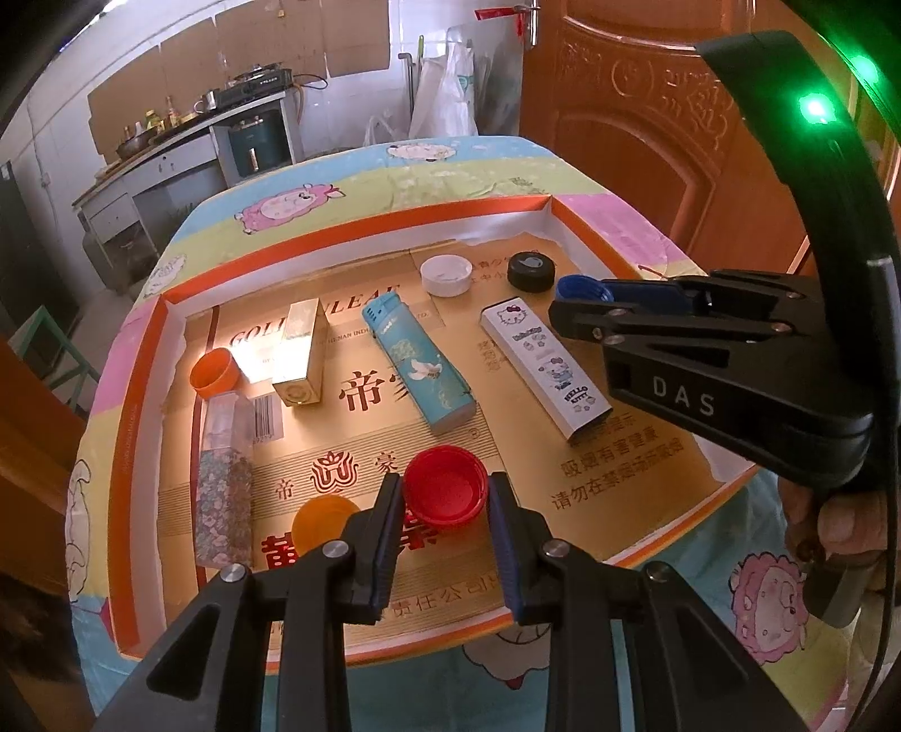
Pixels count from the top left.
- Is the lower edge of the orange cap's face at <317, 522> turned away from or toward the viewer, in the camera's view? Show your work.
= Normal (right, down, forward): x=0.03, y=-0.56, z=-0.82
Result: toward the viewer
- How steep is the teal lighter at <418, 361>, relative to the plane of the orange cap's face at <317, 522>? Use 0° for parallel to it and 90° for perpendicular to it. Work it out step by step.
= Ends: upper <375, 297>; lower <461, 424>
Axis, lower to upper (right, down, forward): x=-0.51, y=-0.70, z=0.50
Other normal: x=0.03, y=-0.56, z=-0.82
Result: 2°
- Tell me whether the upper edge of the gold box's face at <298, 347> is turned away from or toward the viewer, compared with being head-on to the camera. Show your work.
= Normal (right, down, forward): x=-0.03, y=-0.66, z=-0.75
Result: away from the viewer
